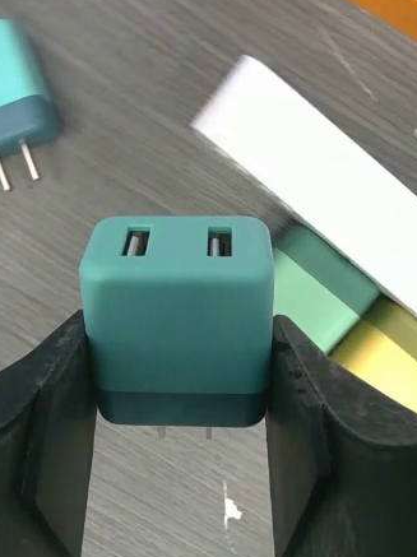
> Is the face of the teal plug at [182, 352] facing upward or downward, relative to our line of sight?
Downward.
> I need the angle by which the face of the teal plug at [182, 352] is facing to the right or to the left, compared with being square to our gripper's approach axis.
4 degrees to the left.
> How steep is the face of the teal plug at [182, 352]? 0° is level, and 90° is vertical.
24 degrees.
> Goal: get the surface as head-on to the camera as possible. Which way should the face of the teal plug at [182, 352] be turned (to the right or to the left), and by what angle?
Turn it 5 degrees to the right.
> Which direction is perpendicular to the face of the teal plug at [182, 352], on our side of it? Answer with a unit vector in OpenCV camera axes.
x=-0.03, y=0.54, z=-0.84
